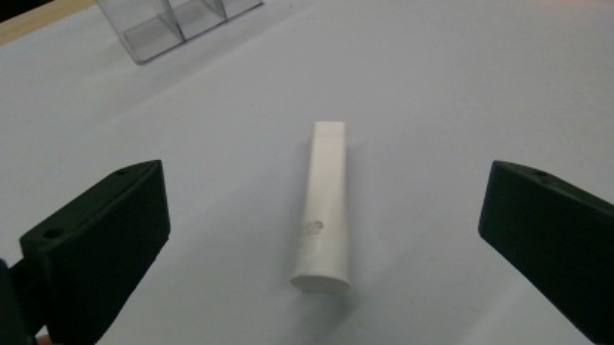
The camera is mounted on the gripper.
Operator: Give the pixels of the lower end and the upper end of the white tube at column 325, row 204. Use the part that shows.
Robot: column 321, row 292 and column 328, row 121
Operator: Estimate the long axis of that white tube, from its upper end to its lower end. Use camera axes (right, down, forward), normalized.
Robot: (-0.07, 0.82, -0.57)
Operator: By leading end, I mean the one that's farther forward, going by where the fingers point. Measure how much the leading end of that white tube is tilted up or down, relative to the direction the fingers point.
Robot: Up by 37°.
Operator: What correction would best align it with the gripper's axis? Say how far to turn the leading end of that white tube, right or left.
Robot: Turn it left by 6°.
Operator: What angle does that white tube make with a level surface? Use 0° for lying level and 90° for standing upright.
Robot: 4°.
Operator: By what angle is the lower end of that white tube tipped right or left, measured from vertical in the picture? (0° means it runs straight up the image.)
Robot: Left by 2°.
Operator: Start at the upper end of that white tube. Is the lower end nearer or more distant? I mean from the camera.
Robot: Nearer.
